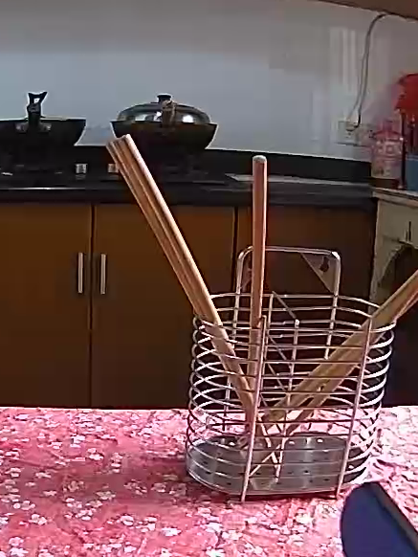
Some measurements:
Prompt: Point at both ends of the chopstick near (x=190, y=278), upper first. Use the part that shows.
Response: (x=116, y=137) and (x=260, y=422)

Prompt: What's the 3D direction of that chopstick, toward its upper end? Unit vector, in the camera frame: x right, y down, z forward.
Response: (-0.42, -0.85, -0.32)

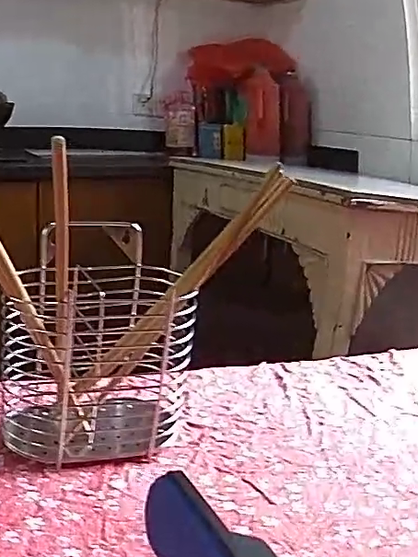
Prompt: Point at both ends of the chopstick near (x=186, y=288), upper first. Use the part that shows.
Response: (x=286, y=172) and (x=79, y=398)

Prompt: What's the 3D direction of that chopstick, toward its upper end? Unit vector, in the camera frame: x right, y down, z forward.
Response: (0.69, -0.72, -0.11)

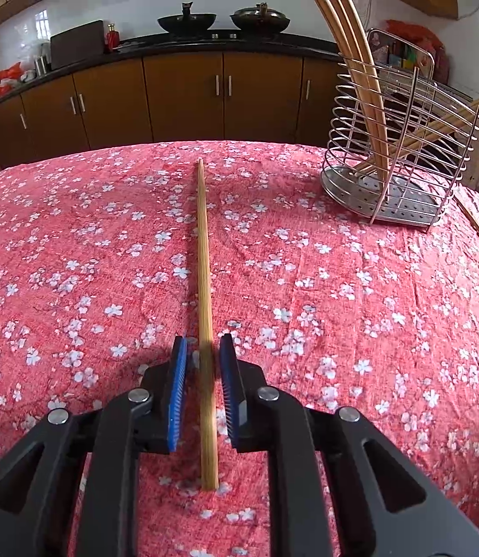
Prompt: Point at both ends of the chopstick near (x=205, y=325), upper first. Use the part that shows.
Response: (x=200, y=158) and (x=210, y=491)

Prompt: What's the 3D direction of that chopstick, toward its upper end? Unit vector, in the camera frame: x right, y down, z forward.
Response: (-0.11, -0.78, 0.62)

